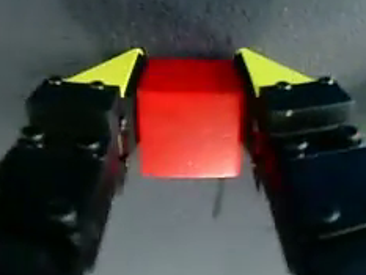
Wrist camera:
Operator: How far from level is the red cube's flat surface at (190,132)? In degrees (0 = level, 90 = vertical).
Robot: 3°
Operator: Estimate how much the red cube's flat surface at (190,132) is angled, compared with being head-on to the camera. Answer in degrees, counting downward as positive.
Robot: 28
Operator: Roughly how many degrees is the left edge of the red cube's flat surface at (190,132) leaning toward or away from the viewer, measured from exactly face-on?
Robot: Toward the viewer by 1°
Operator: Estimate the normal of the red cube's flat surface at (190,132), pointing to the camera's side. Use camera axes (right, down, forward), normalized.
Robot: (0.00, 0.48, -0.88)
